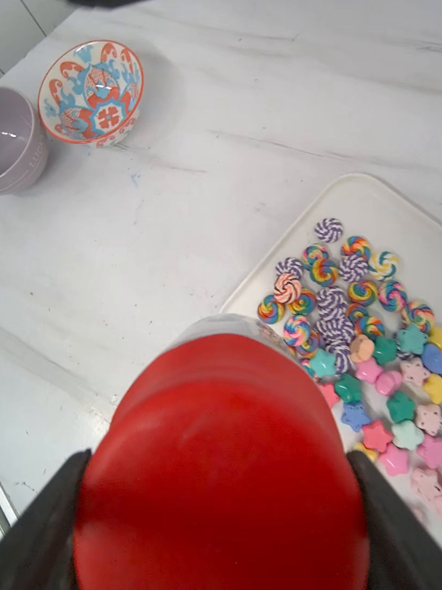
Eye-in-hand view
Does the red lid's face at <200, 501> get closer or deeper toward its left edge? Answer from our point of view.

deeper

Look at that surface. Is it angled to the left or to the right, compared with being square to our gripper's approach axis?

left

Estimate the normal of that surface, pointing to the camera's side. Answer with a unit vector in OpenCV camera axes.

[-0.12, -0.07, -0.99]

